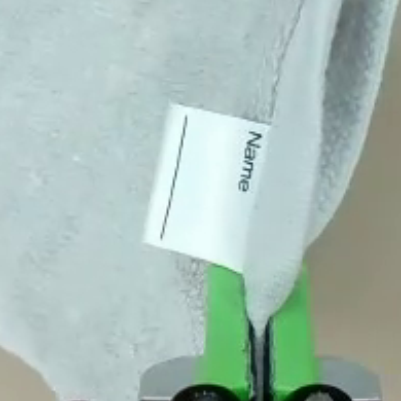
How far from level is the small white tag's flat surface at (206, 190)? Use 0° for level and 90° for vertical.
35 degrees
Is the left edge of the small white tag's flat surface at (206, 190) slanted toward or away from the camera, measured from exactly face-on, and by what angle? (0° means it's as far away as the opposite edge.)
away from the camera by 27 degrees
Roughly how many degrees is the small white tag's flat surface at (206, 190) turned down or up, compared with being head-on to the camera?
0 degrees
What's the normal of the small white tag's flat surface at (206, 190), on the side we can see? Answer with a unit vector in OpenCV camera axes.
x=-0.46, y=0.01, z=-0.89
